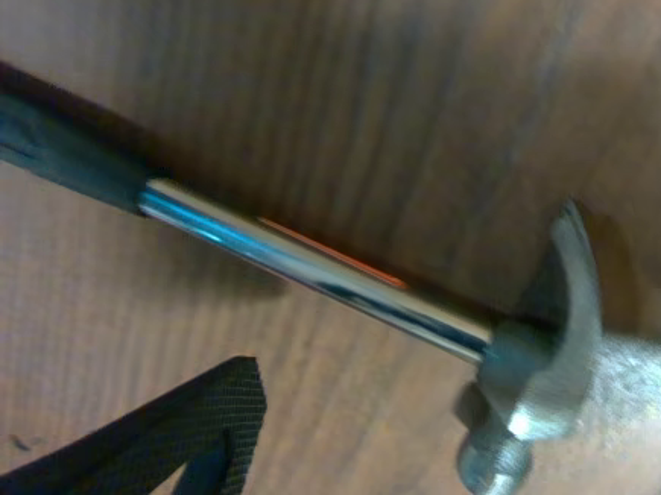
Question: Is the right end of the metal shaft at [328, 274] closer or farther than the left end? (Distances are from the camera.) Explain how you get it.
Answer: Ends: right [488, 344]; left [143, 191]
Axis, left to right (right, down, forward): x=0.87, y=0.40, z=-0.29
Result: closer

